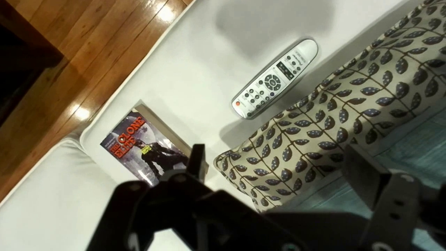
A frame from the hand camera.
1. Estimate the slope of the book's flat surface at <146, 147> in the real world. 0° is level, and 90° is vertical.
4°
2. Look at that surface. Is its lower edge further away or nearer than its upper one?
further away
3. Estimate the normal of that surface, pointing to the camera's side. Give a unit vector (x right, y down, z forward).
(-0.06, 0.34, -0.94)
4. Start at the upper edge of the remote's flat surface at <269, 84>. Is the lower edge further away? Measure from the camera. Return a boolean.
true
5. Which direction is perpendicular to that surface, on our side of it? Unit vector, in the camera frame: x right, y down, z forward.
(-0.11, 0.30, -0.95)
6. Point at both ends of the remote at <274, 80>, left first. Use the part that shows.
<239, 114> and <314, 41>
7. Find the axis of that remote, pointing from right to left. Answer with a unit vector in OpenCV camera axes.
(-0.68, 0.67, 0.29)
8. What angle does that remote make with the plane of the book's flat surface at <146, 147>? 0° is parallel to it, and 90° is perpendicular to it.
0°
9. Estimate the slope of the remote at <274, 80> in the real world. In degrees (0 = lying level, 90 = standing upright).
1°
